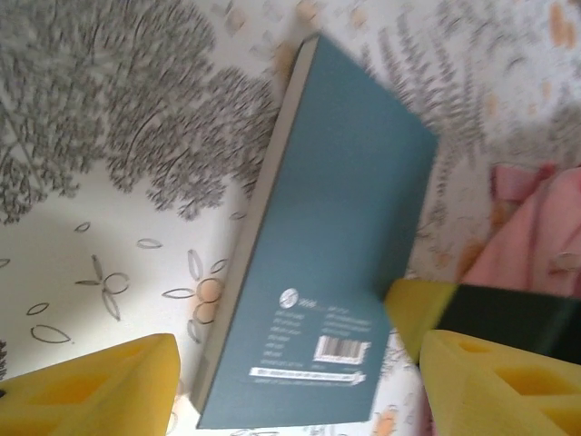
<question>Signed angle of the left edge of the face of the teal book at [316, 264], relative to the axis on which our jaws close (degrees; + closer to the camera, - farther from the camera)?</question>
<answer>37</answer>
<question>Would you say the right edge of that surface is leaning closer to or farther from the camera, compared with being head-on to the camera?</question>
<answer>Farther from the camera</answer>
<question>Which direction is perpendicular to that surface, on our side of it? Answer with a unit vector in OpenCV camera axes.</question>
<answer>x=0.59, y=0.05, z=-0.81</answer>
